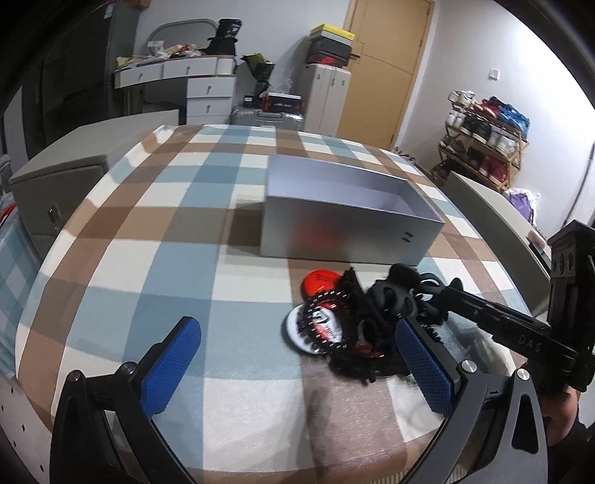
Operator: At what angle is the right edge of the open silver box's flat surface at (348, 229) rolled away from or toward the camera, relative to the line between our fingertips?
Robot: 5 degrees away from the camera.
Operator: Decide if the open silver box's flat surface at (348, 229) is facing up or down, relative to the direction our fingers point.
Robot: Down.
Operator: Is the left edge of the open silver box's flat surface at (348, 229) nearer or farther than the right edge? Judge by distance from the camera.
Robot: Nearer.
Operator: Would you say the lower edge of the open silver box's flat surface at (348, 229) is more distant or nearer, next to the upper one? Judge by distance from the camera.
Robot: More distant.
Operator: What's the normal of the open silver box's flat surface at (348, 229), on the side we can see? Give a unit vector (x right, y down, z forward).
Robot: [0.09, 0.65, -0.75]
